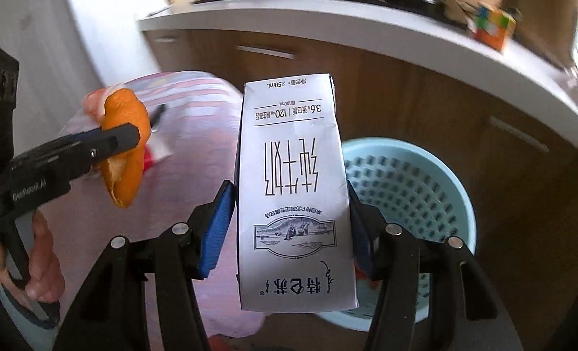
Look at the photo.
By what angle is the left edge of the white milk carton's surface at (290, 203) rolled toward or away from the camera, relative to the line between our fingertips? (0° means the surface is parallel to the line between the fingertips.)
7 degrees away.

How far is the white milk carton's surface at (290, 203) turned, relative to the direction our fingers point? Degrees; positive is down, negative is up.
-43

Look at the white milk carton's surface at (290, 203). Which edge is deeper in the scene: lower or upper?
Upper.

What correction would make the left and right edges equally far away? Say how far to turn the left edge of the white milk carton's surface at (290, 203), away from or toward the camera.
Turn it 7 degrees toward the camera.

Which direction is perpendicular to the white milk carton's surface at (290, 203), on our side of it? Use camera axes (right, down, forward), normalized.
(-0.13, -0.29, -0.95)

